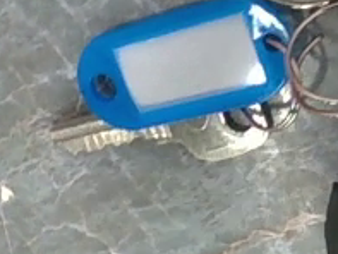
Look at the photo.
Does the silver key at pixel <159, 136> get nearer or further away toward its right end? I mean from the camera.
nearer
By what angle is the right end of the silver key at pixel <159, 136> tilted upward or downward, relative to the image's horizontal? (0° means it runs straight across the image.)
downward by 2 degrees
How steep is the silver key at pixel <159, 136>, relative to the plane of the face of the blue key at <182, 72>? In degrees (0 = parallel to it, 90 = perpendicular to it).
1 degree
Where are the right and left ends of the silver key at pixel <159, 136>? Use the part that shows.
<268, 140> and <50, 132>
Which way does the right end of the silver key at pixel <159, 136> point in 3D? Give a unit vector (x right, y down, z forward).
x=0.92, y=0.03, z=-0.39
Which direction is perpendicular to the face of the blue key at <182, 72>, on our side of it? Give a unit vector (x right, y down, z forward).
x=-0.35, y=0.40, z=-0.85
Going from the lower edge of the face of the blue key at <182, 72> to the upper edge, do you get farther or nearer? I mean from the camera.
nearer
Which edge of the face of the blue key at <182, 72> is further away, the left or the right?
the left edge
